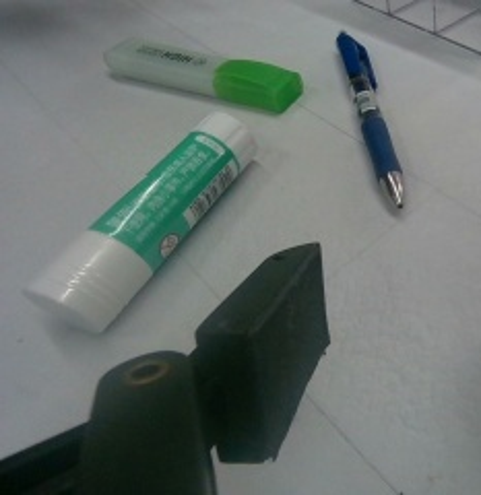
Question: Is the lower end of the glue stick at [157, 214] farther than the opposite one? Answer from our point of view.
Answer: No

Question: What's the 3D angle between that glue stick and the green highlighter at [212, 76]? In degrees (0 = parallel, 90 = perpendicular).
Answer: 87°

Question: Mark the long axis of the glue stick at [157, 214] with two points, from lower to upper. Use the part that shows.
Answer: [57, 317] and [242, 125]

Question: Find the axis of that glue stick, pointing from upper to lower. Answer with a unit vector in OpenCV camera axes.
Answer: (-0.53, 0.75, -0.39)

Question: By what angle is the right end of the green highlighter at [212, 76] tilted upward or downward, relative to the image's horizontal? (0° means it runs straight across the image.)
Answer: Down by 13°

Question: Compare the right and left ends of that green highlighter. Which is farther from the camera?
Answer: Left

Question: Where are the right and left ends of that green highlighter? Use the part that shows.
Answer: [301, 97] and [104, 50]

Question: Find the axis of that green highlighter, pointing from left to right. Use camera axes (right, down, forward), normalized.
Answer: (0.74, 0.29, -0.60)

